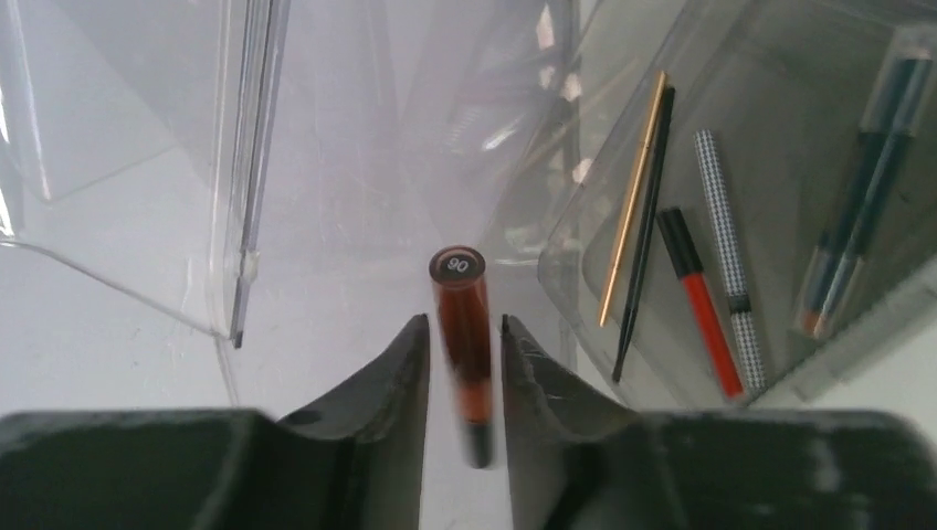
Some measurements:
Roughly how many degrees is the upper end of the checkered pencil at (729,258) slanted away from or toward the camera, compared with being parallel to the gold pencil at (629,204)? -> 14 degrees away.
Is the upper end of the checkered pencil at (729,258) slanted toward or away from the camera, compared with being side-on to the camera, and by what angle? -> 4 degrees away.
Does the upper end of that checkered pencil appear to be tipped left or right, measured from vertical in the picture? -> Left.
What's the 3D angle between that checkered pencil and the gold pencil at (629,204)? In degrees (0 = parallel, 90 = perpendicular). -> 30 degrees.
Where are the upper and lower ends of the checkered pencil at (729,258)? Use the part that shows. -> (702,130) and (757,391)
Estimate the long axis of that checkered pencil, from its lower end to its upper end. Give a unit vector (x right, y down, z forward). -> (-0.13, -0.98, 0.14)
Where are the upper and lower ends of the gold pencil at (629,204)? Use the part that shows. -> (663,71) and (598,325)
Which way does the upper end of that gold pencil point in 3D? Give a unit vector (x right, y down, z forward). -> (0.16, -0.94, -0.29)
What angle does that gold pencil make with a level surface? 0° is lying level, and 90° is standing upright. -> 1 degree.
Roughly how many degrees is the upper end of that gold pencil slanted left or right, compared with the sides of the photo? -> 14 degrees right.
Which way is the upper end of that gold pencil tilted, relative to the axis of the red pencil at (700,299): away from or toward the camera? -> Toward.
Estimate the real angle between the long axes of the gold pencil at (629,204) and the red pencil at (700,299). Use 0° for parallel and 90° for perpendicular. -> 38 degrees.
